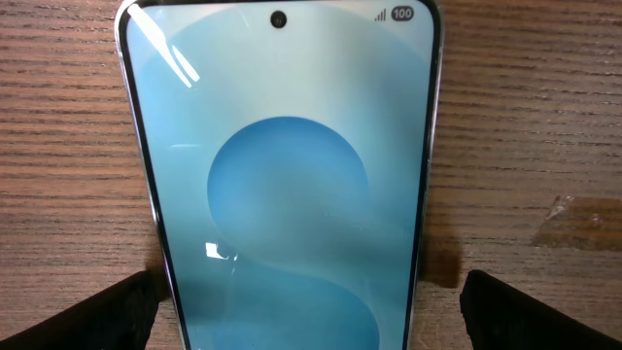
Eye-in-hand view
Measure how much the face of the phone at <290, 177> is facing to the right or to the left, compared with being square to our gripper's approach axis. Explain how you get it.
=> Normal (right, down, forward): (0.05, 0.33, -0.94)
Fingers: (0.01, -0.44, 0.90)
Result: 3° to the right
